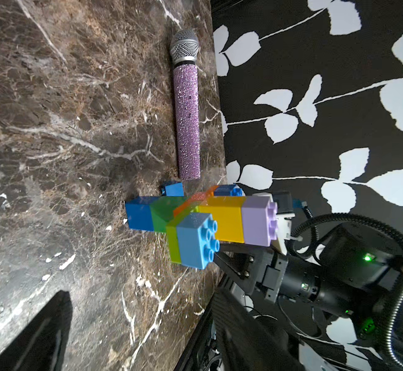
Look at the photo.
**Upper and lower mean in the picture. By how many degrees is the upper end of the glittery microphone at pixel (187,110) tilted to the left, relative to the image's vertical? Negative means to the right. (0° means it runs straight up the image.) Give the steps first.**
Ends: upper (183,29); lower (190,179)
Result: 3

